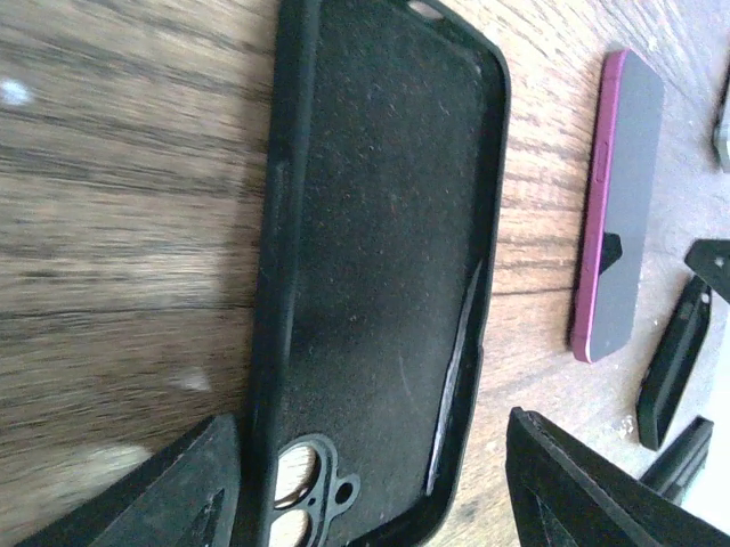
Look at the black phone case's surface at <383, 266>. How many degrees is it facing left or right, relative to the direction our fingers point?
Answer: right by 44°
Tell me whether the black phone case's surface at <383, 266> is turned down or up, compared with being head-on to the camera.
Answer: down
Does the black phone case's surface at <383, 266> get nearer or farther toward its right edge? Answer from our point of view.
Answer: farther
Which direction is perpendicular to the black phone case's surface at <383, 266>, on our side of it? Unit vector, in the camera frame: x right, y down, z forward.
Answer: (0.68, 0.16, -0.72)
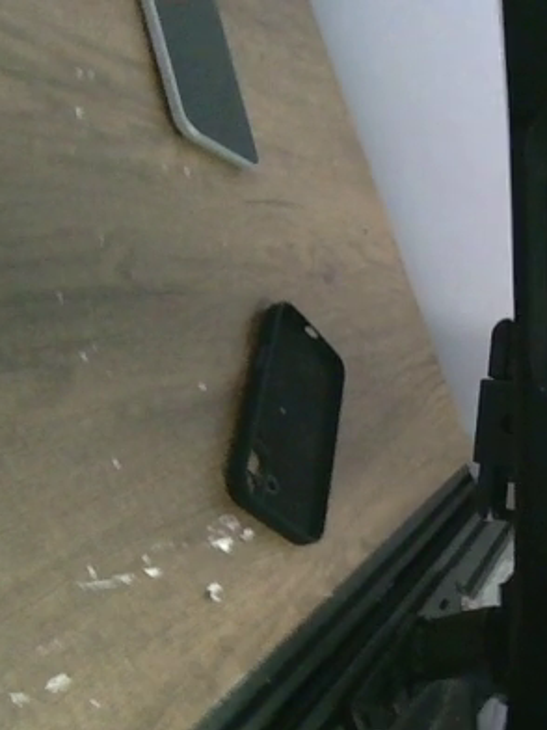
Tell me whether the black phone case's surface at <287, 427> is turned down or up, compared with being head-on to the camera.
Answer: up
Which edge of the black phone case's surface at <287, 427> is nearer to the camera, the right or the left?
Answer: left
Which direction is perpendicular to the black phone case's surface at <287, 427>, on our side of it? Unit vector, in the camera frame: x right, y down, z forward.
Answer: (0.81, -0.26, -0.53)
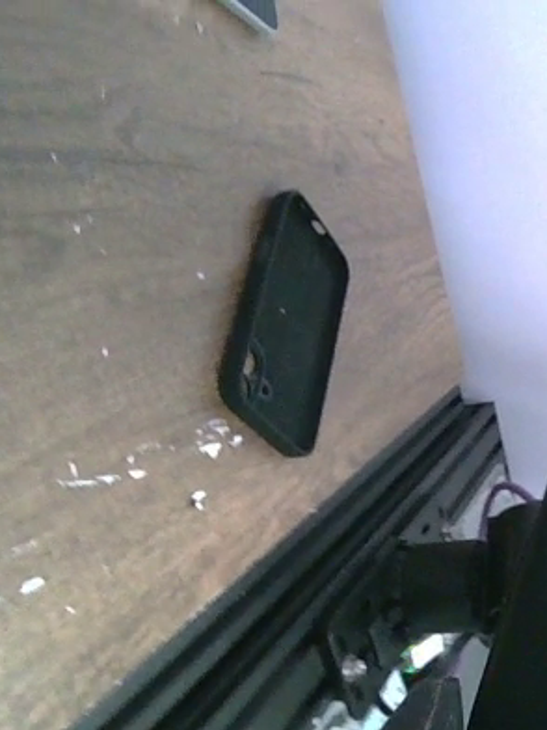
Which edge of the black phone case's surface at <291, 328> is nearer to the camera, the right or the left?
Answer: left
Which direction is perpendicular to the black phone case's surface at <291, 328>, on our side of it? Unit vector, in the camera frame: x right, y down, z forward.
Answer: (0.82, -0.14, -0.56)
